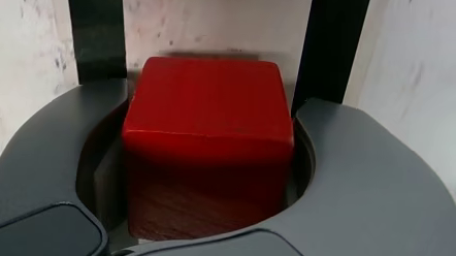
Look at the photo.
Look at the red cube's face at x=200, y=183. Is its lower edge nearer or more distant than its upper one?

More distant

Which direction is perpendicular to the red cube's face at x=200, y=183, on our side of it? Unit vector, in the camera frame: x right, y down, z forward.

[0.01, 0.51, -0.86]

